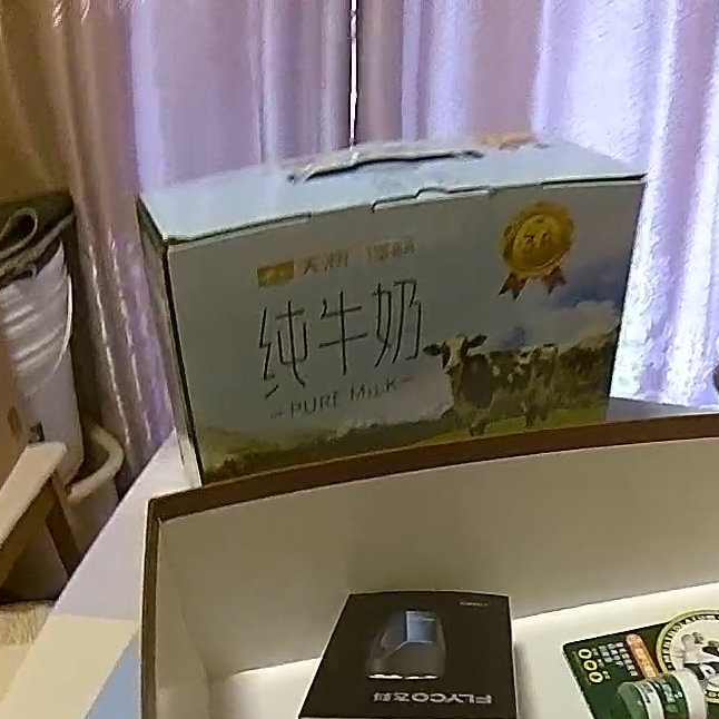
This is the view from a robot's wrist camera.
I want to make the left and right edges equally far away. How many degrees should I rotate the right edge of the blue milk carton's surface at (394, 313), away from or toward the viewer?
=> turn it toward the viewer by 25 degrees
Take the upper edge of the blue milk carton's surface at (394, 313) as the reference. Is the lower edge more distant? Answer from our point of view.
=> yes
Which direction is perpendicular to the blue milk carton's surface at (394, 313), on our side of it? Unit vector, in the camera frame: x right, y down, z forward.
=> x=0.37, y=0.40, z=-0.84
